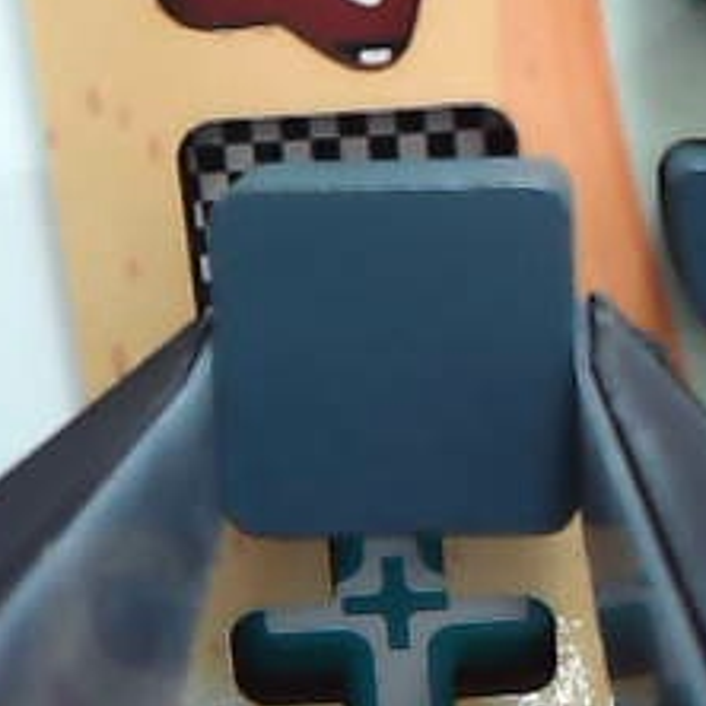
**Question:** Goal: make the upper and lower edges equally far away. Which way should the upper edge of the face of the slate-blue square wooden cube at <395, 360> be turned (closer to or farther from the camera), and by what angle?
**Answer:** turn it farther from the camera by 18 degrees

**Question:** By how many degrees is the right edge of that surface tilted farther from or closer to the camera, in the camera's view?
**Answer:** closer to the camera by 6 degrees

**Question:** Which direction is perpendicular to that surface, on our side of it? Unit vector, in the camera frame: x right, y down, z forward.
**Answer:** x=-0.12, y=0.30, z=-0.95

